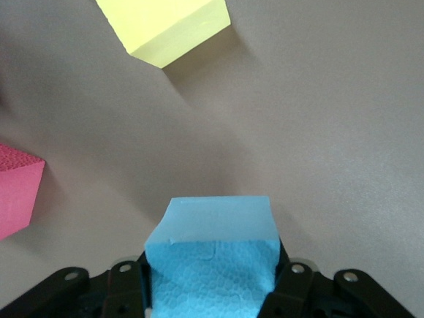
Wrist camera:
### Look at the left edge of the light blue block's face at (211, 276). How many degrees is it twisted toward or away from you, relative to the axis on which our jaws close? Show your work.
Normal (right, down, forward): x=-0.08, y=0.13, z=-0.99
Line between the fingertips: x=1.00, y=-0.02, z=-0.09
Result: 0°

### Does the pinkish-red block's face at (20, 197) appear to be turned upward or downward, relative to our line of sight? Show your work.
Normal (right, down, forward): x=0.93, y=0.35, z=-0.07
Result: Down

